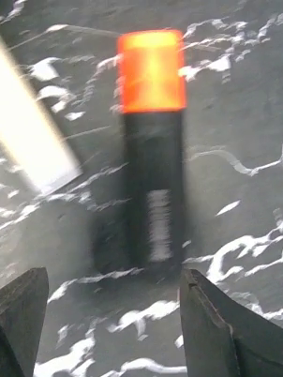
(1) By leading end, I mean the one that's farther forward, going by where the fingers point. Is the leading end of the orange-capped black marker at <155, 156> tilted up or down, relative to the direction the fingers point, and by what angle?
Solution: Up by 56 deg
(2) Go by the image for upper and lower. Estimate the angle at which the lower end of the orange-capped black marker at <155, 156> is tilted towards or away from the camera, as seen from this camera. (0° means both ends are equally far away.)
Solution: Away from the camera by 6 deg
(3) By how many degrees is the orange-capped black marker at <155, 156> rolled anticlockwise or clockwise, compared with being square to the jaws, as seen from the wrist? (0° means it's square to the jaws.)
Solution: Anticlockwise by 5 deg
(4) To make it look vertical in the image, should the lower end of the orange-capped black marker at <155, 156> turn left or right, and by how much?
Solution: Turn it left by 3 deg
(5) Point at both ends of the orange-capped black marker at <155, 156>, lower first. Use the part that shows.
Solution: <161, 270> and <147, 31>
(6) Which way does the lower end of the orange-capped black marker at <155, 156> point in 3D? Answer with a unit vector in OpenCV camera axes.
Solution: x=0.07, y=0.98, z=0.18
